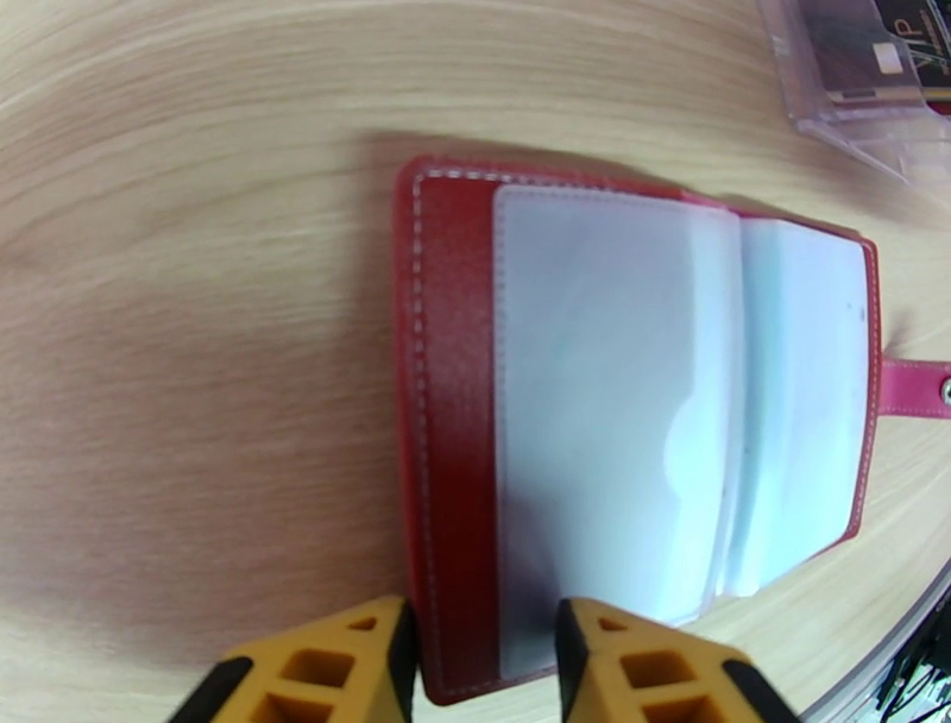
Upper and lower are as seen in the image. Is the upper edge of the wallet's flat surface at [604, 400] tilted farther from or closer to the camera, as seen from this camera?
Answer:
Closer to the camera
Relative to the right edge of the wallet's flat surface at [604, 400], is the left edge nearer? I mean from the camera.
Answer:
Yes
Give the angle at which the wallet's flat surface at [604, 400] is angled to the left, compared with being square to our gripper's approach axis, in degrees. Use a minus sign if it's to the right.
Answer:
-19
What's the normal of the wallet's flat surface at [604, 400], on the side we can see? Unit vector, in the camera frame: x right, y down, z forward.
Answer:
x=0.31, y=0.11, z=-0.94
